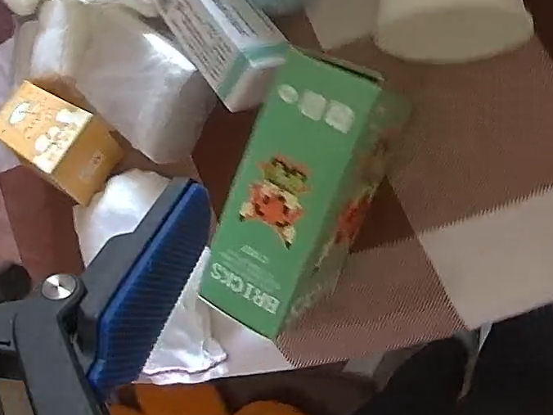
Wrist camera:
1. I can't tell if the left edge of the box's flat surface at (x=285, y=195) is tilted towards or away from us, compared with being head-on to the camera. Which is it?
Away
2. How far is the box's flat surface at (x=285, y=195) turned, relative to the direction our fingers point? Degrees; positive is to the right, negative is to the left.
-15
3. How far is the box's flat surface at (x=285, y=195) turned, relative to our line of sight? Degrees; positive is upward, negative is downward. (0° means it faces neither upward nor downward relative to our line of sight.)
-6
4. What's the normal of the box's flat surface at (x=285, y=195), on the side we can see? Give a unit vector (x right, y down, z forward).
[-0.43, 0.11, -0.89]
